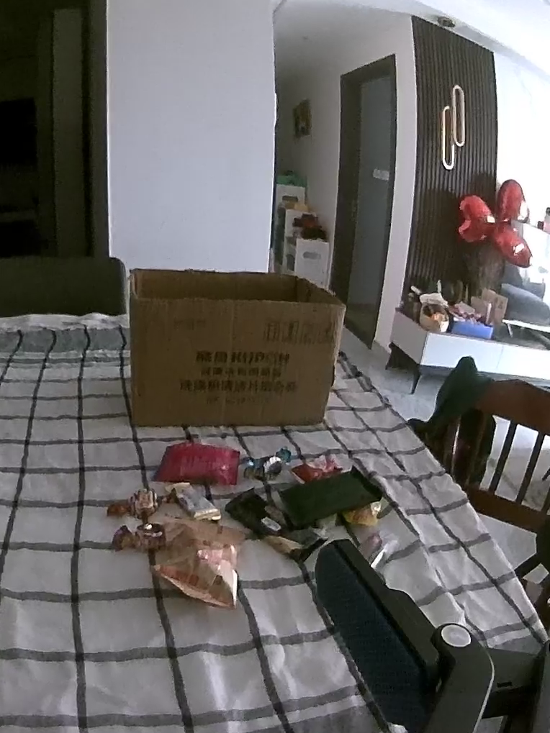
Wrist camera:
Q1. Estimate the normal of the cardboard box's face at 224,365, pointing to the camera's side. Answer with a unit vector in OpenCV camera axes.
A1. [0.26, 0.43, -0.86]

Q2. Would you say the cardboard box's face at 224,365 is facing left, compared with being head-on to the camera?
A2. No.

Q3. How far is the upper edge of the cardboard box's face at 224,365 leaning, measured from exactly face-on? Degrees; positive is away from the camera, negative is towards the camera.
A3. -26

